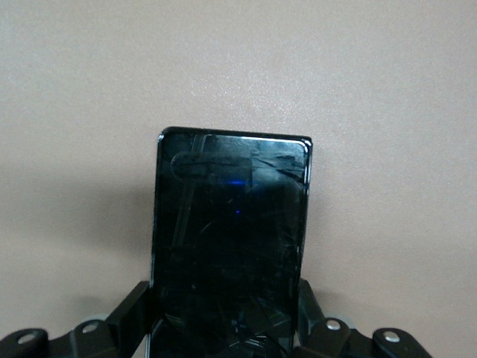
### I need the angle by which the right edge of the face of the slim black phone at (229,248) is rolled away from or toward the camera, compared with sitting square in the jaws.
1° toward the camera

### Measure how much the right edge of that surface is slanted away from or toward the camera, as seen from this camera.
4° toward the camera

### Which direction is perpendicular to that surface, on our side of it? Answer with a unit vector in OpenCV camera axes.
(-0.03, 0.04, -1.00)

